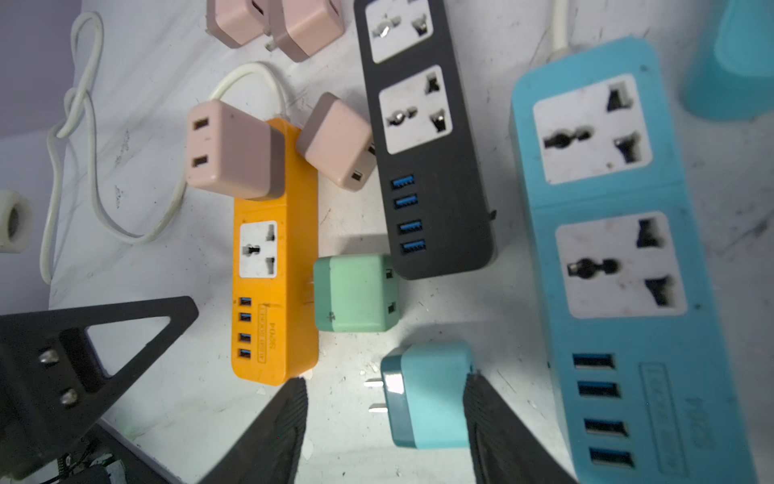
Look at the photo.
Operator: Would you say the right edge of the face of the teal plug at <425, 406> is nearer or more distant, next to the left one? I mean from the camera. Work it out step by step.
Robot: Normal (right, down, forward): [-0.38, -0.06, -0.92]
Result: Nearer
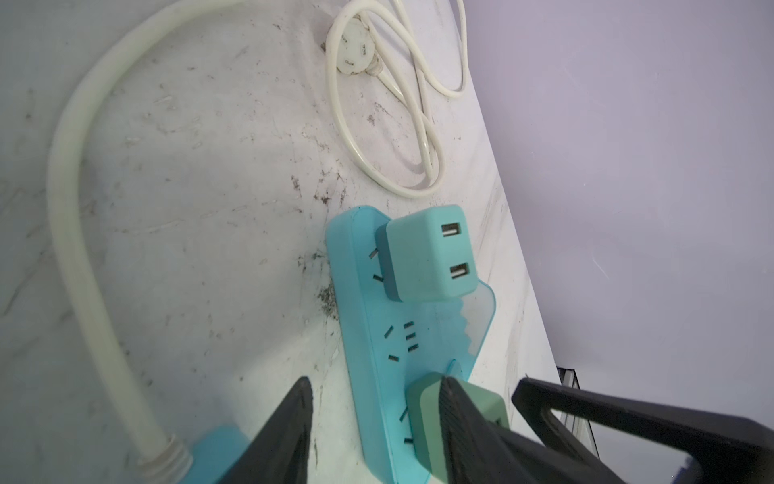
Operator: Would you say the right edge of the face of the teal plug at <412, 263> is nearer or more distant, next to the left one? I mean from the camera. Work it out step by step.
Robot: Normal (right, down, forward): [-0.74, 0.12, -0.66]
Result: Nearer
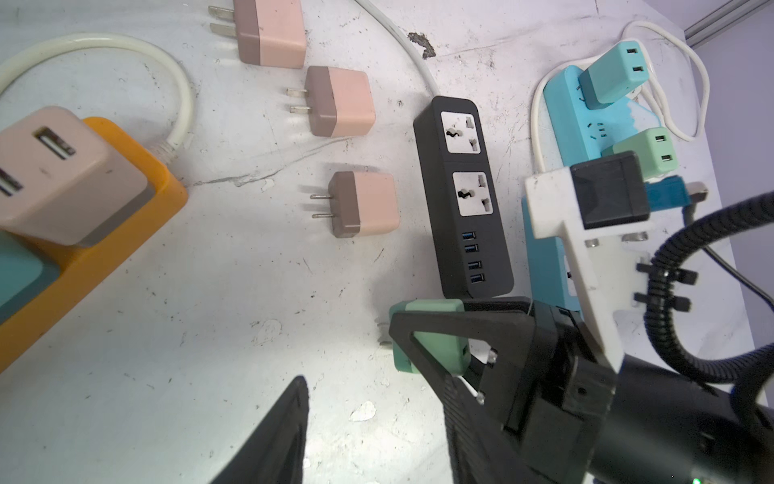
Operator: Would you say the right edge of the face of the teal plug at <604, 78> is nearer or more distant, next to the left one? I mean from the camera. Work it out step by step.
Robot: Normal (right, down, forward): [-0.96, 0.20, -0.22]
Result: Nearer
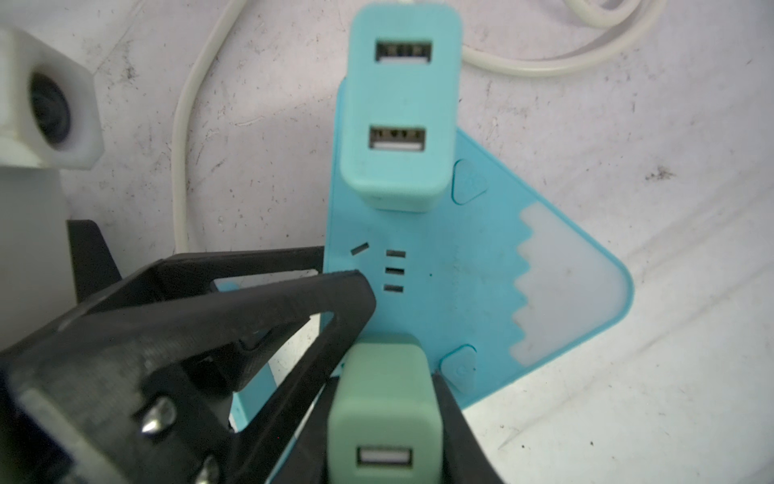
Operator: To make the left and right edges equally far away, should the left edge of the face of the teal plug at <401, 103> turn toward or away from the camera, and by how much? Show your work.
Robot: Normal (right, down, forward): [-0.05, 0.03, -1.00]
Result: 0 deg
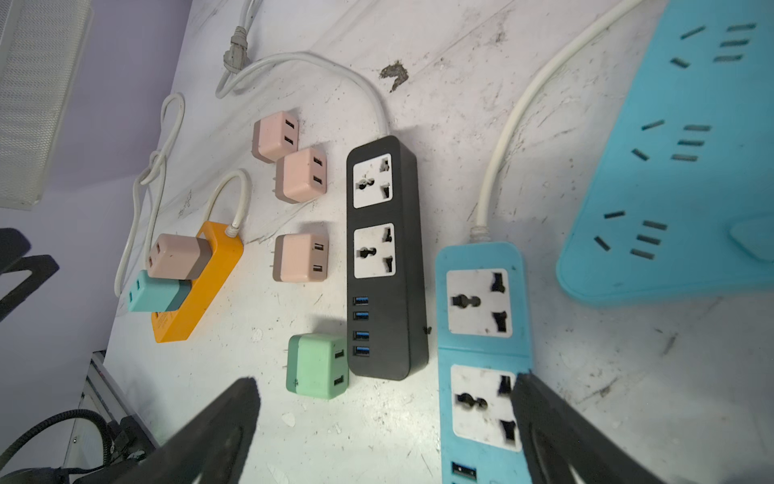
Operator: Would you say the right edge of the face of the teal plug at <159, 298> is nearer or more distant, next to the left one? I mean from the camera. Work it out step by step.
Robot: Normal (right, down, forward): [0.62, 0.59, -0.51]
Result: More distant
